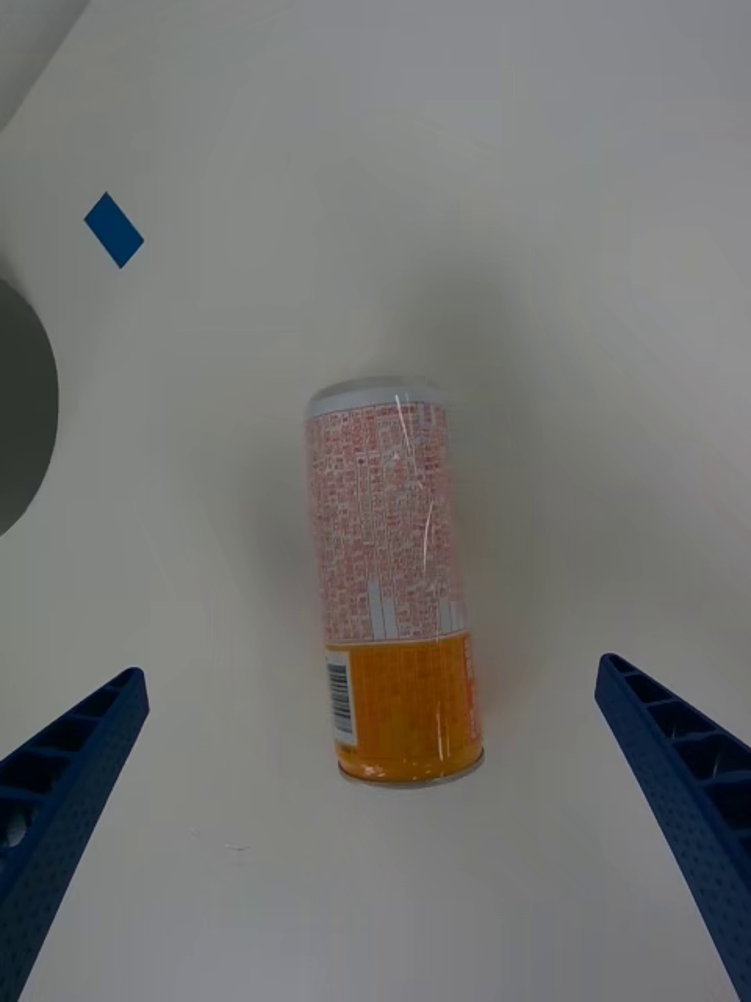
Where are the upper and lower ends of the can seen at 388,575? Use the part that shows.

367,380 and 411,784

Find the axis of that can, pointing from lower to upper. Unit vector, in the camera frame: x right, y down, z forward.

x=-0.11, y=-0.99, z=0.08

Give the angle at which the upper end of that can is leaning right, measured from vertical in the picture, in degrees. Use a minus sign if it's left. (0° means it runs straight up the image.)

-6

